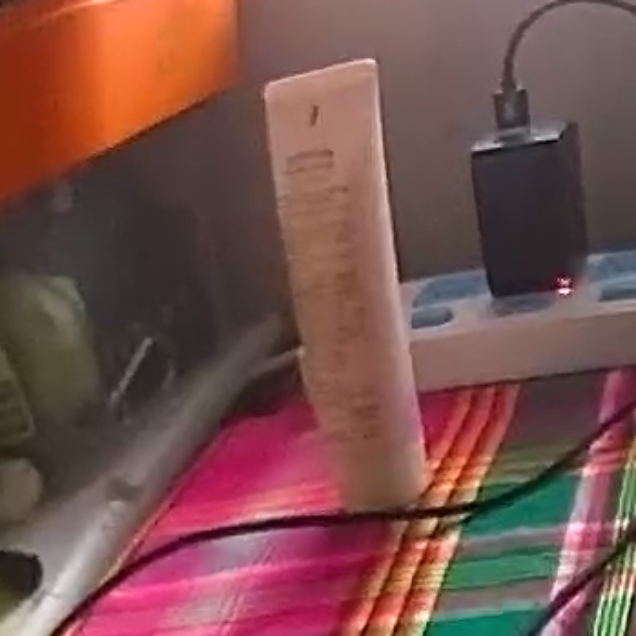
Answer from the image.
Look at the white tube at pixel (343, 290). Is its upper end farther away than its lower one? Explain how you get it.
Ends: upper (312, 69); lower (393, 510)
Axis, lower to upper (right, down, forward): [-0.26, -0.95, -0.19]
Result: no

